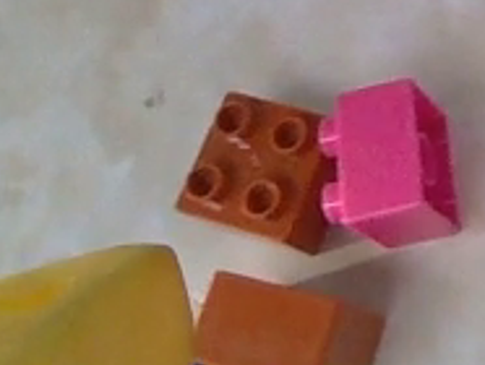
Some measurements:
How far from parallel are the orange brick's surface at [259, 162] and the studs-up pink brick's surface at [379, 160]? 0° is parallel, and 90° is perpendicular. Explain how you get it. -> Normal (right, down, forward): (-0.41, -0.25, -0.87)
Other normal: (-0.42, -0.25, -0.87)
Result: 0 degrees
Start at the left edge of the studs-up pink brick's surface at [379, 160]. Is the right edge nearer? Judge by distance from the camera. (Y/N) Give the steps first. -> Normal (right, down, forward): (-0.42, -0.25, -0.87)
Result: Y
